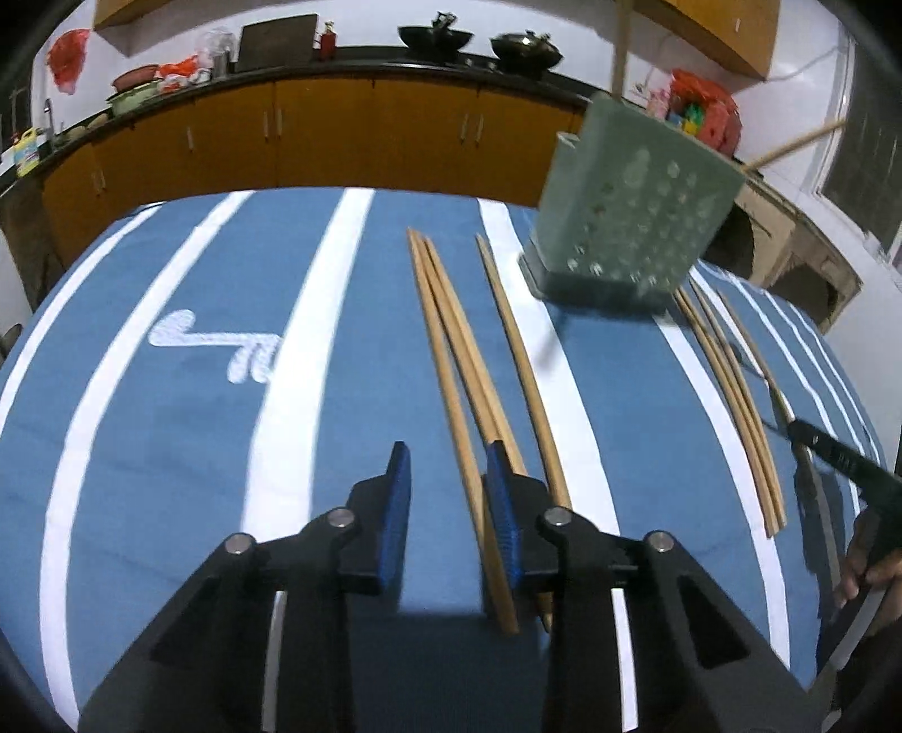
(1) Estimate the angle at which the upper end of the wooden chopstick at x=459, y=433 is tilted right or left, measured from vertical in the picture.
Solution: 14 degrees left.
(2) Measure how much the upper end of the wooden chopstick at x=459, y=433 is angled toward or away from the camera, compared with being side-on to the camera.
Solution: 39 degrees away.
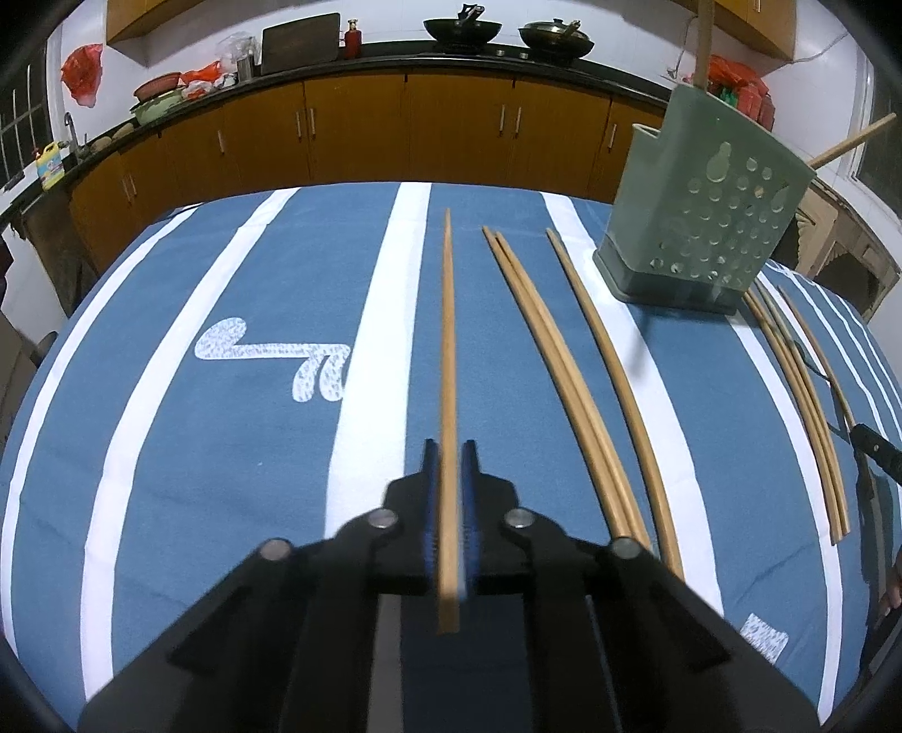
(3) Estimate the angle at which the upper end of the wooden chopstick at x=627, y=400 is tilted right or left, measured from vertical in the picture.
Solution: 20 degrees left.
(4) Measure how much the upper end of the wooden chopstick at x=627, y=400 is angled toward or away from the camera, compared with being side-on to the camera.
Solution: 35 degrees away.
